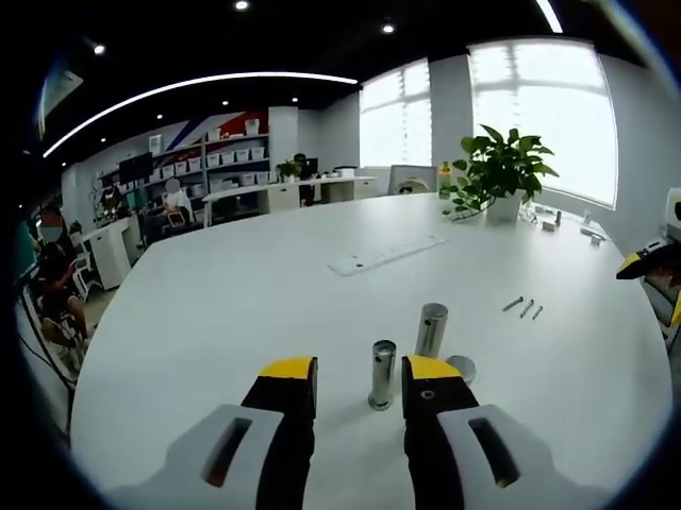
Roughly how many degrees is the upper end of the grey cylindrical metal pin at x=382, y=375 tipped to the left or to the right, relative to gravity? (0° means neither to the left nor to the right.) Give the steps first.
Ends: upper x=384, y=340; lower x=380, y=409
Axis, lower to upper (right, down, forward): x=-0.07, y=-0.93, z=-0.35
Up: x=-0.05, y=-0.93, z=-0.38
Result: 2° left
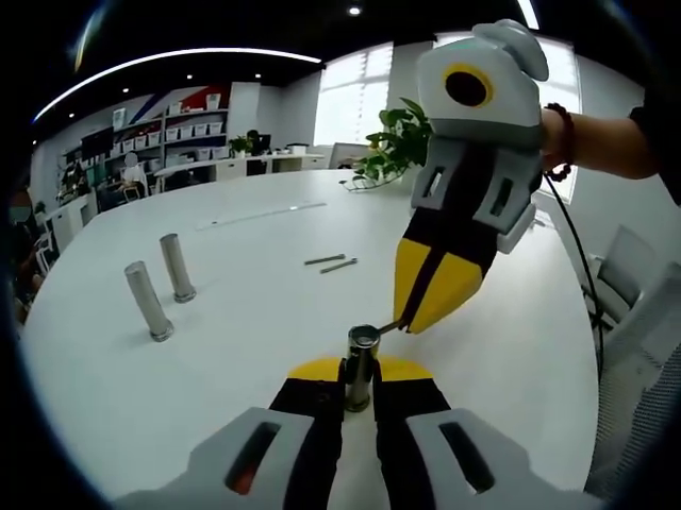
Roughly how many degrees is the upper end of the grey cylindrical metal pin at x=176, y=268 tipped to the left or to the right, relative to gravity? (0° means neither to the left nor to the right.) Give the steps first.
Ends: upper x=168, y=234; lower x=187, y=301
Axis, lower to upper (right, down, forward): x=0.05, y=-0.90, z=-0.43
Up: x=0.06, y=-0.89, z=-0.46
Result: 1° right
